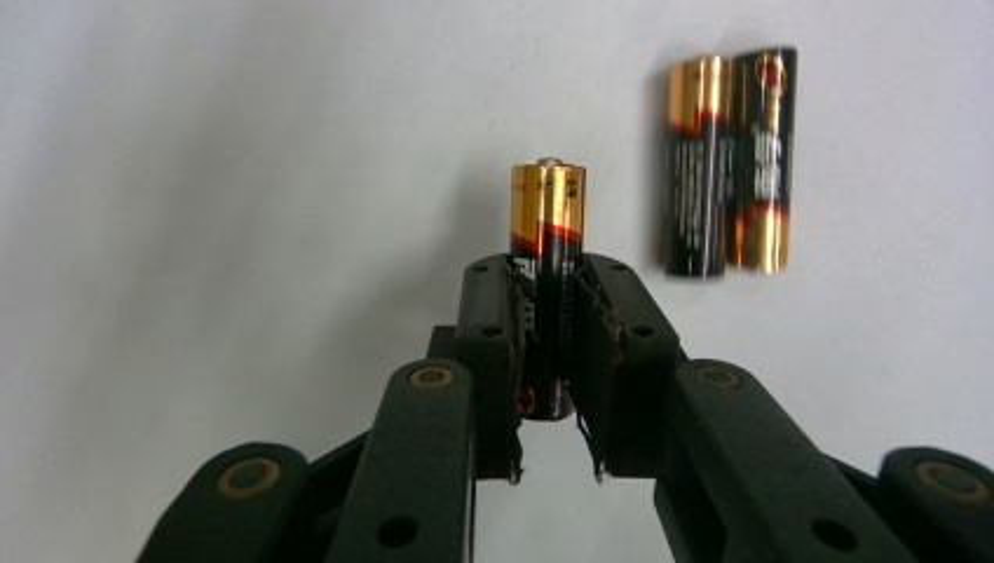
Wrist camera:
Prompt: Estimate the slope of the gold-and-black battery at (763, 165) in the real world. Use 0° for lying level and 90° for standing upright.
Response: 2 degrees

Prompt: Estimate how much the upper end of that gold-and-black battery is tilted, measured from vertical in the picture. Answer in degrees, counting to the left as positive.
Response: -2

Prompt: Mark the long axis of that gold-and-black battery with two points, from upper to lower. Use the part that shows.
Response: (767, 48) and (759, 273)

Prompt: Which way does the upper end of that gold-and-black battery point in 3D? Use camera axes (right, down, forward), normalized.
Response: x=-0.05, y=-0.99, z=-0.17

